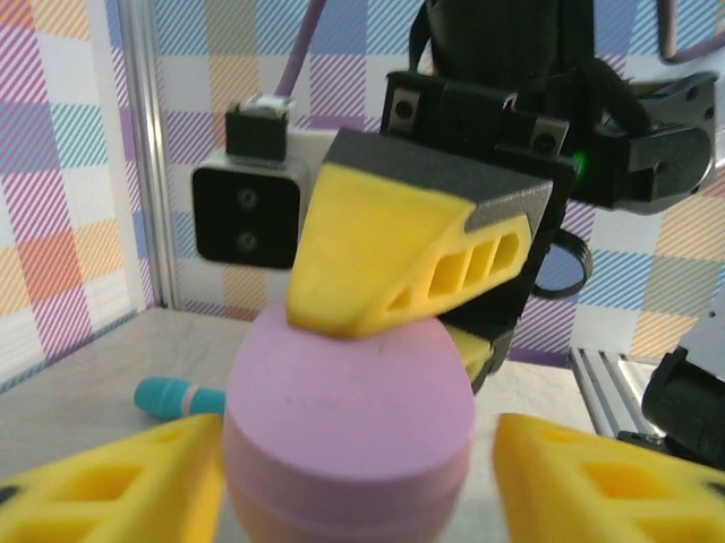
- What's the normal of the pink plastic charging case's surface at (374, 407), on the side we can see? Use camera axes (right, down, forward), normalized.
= x=0.11, y=-0.85, z=-0.52
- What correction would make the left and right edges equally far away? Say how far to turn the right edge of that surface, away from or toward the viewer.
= turn it toward the viewer by 9°
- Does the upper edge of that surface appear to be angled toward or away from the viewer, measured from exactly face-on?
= away
